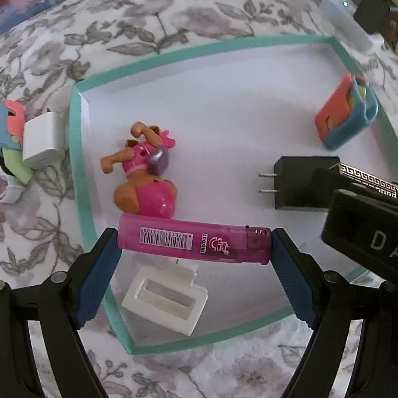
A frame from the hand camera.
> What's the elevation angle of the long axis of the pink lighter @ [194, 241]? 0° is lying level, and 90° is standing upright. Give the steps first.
Ends: left [117, 231]; right [271, 246]
Axis, right to left (right, down, forward): [-1.00, -0.09, 0.00]
Up: [0.00, -0.15, -0.99]
Result: 1 degree
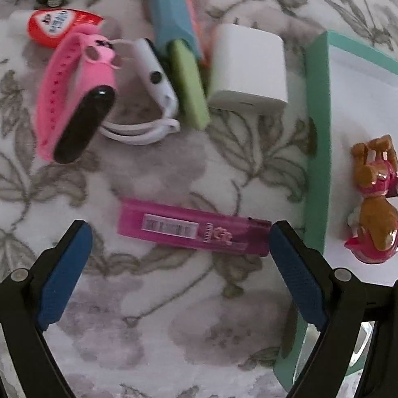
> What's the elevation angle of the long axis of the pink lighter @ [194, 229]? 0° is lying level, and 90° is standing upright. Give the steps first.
Ends: right [270, 241]; left [119, 214]
Axis, left to right (right, down, forward): [0.97, 0.19, 0.15]
Up: [0.16, 0.04, -0.99]
Result: 1 degree
